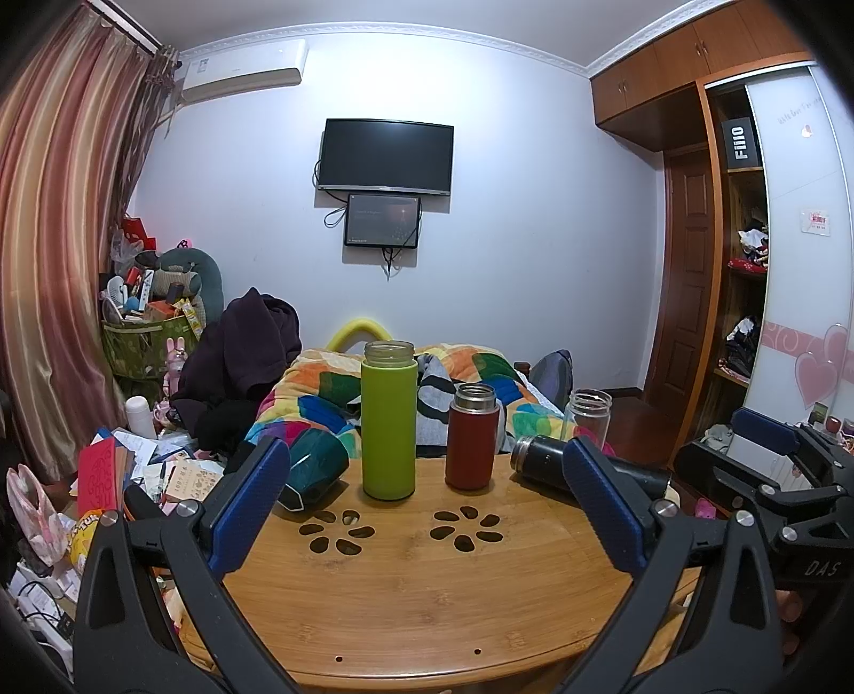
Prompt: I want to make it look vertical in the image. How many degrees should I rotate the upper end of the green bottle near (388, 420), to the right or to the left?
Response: Turn it 2° left

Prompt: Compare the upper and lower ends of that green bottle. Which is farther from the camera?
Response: Lower

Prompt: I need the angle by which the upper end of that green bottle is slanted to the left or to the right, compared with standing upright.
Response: 1° right

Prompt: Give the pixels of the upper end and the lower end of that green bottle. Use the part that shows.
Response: (390, 341) and (386, 500)

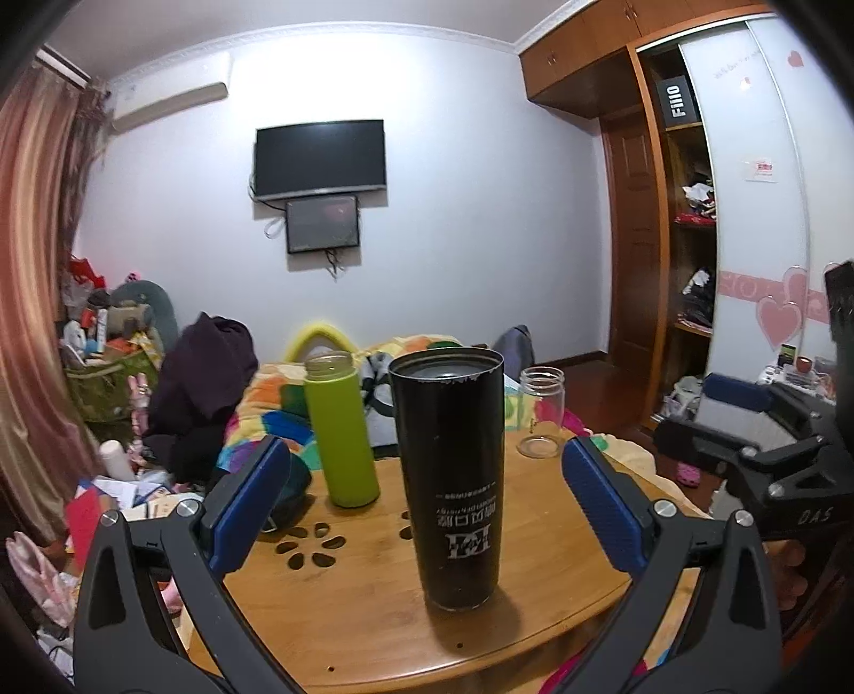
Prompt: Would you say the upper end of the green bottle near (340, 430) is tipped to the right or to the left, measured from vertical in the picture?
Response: Left

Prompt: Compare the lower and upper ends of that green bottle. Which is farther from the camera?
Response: Lower

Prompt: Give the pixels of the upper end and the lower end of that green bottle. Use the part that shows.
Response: (325, 353) and (359, 506)

